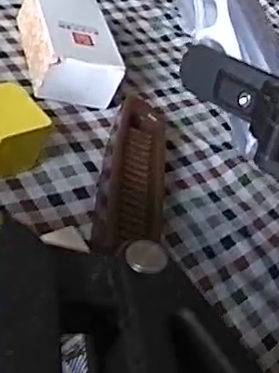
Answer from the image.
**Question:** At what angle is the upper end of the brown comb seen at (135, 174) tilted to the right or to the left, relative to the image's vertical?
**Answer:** 7° right

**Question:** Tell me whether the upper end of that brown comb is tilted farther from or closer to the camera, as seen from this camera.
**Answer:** Farther

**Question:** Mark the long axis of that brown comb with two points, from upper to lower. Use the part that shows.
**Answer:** (142, 94) and (122, 254)

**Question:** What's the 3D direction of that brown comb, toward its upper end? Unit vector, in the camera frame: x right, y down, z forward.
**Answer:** x=0.04, y=-0.63, z=0.77

